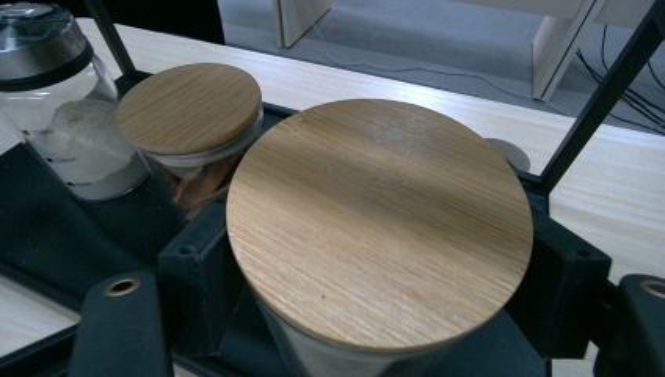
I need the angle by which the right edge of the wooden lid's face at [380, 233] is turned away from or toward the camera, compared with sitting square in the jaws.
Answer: 0°
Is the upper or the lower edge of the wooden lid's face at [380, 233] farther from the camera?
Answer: upper
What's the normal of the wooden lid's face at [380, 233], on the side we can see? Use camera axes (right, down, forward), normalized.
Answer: x=0.00, y=-0.59, z=-0.81
